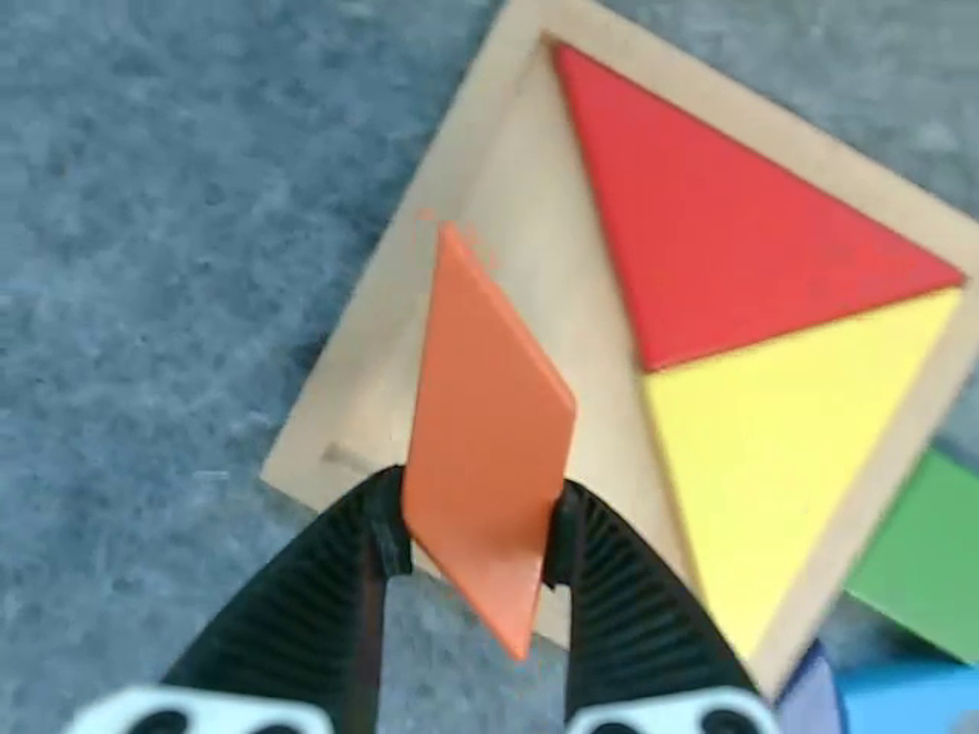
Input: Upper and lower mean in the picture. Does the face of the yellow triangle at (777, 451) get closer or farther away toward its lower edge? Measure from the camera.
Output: farther away
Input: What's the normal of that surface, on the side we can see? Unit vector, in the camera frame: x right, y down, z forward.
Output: [-0.02, 0.09, -1.00]
